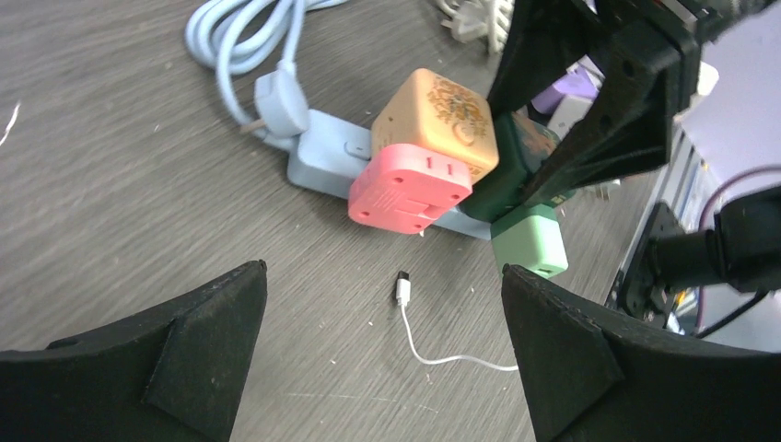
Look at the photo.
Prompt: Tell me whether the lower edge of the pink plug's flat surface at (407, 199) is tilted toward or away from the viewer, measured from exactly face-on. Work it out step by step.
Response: Normal (right, down, forward): [0.03, 0.85, -0.52]
Result: Away

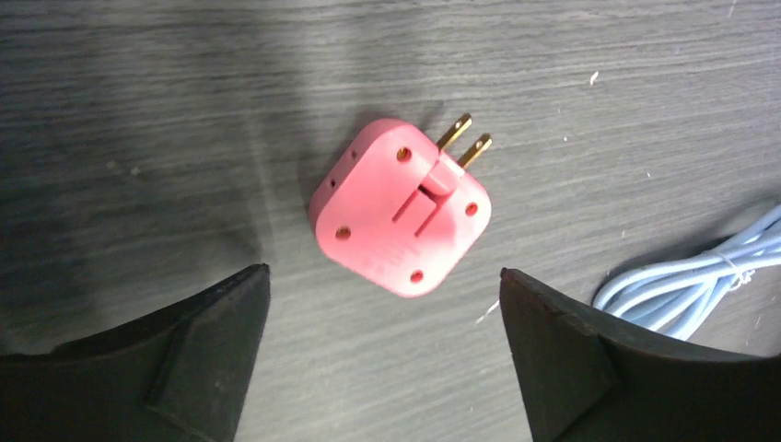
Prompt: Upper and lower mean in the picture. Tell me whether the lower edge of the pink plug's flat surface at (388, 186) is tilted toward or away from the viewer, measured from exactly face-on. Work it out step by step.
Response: Normal (right, down, forward): [0.28, 0.41, -0.87]
Result: Away

